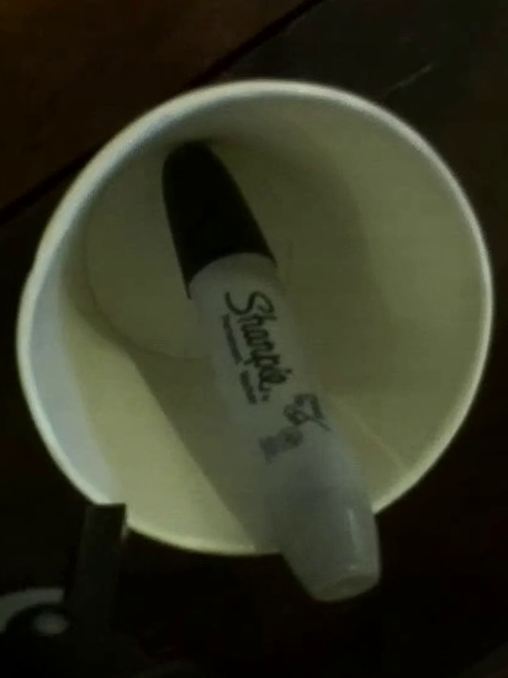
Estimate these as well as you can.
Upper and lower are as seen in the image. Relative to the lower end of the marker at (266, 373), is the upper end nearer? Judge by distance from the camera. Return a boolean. False
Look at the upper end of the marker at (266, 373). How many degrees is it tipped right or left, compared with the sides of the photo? 21° left
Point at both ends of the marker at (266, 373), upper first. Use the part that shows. (181, 146) and (350, 597)
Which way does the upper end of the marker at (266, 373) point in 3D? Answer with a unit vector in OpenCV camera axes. [-0.27, -0.70, 0.66]
